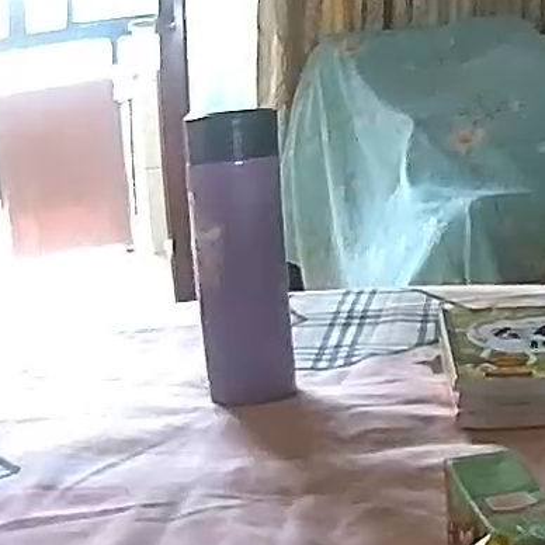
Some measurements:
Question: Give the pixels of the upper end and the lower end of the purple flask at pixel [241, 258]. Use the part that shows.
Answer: [228, 112] and [258, 404]

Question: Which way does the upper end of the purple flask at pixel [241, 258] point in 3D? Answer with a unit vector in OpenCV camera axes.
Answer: x=-0.11, y=-0.98, z=-0.14

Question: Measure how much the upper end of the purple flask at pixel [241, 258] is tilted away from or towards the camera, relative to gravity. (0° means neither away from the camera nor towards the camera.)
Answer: away by 4°

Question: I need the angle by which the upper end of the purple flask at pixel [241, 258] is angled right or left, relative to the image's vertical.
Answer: left by 6°

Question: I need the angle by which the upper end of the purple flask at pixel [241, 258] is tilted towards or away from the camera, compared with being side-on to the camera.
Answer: towards by 7°

